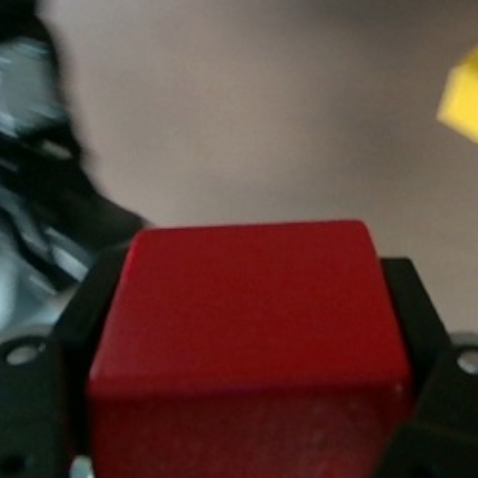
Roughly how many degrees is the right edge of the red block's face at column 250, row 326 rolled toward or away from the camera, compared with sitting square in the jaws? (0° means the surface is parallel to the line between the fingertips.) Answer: away by 1°
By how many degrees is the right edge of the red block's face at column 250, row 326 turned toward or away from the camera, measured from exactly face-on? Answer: toward by 3°
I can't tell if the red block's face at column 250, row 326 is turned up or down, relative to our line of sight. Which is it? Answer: up
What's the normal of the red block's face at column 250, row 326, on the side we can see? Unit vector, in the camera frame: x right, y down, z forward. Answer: x=-0.04, y=-0.83, z=-0.56
